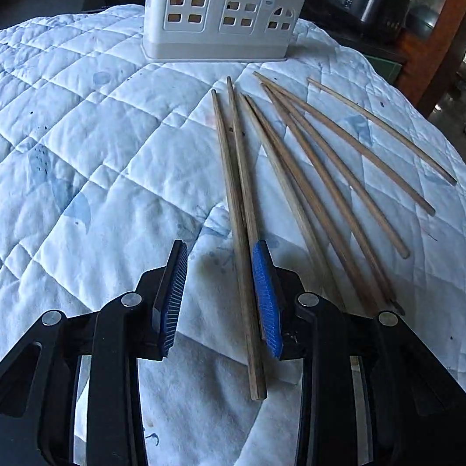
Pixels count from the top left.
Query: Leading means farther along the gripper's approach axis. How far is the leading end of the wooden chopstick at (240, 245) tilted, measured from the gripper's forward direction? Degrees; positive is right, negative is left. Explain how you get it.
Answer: Ends: upper (215, 89); lower (261, 400)
Axis, lower to upper (right, down, forward): x=-0.12, y=-0.87, z=0.47
Fingers: x=-0.05, y=-0.45, z=0.89
Result: -6
